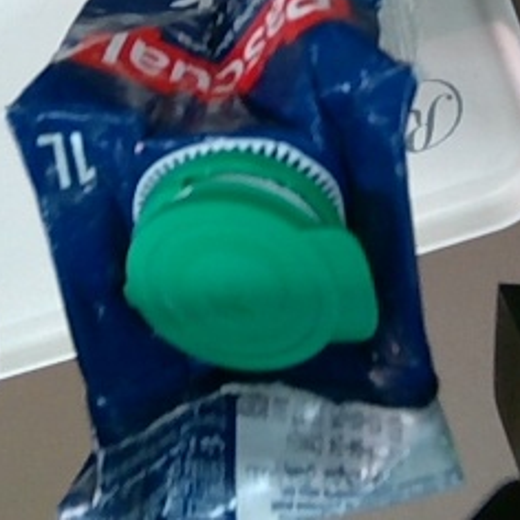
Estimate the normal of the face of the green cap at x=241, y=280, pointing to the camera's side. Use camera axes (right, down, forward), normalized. x=-0.10, y=0.61, z=-0.79
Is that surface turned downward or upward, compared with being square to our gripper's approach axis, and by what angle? 14 degrees down
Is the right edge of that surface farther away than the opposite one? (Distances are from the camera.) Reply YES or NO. NO
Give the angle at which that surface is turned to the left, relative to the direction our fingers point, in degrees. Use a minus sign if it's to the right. 4
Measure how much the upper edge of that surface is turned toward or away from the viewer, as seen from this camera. 39 degrees toward
